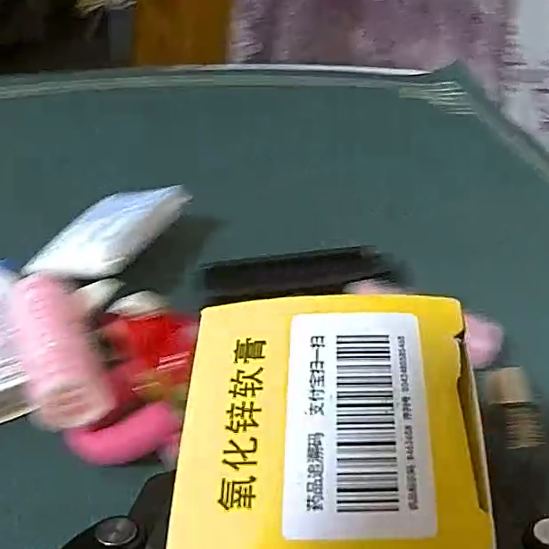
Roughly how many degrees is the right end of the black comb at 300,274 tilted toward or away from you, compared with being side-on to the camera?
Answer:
20 degrees away.
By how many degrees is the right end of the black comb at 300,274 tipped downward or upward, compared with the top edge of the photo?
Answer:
7 degrees up.
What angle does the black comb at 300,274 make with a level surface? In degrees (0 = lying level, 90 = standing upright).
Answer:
1 degree.
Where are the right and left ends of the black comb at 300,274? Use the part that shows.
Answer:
401,261 and 200,286
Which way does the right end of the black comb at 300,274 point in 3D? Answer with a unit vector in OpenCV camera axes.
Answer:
(0.95, -0.12, 0.28)
